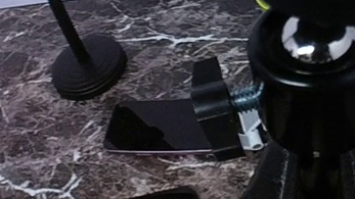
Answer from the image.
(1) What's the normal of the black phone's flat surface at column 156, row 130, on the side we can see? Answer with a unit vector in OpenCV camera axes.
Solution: [-0.29, -0.62, -0.73]
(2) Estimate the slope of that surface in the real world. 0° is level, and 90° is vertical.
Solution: 0°.
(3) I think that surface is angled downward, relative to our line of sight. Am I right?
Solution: No.
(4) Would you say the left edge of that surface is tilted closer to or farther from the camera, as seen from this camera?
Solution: Farther.
